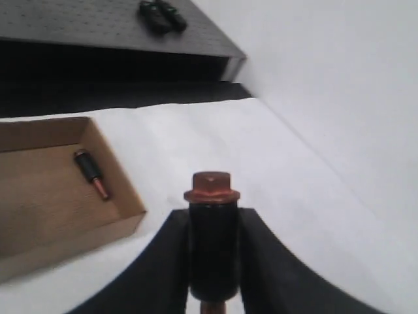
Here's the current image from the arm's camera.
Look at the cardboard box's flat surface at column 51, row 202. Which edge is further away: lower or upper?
the upper edge
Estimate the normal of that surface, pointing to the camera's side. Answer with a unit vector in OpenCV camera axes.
(0.44, -0.65, -0.62)
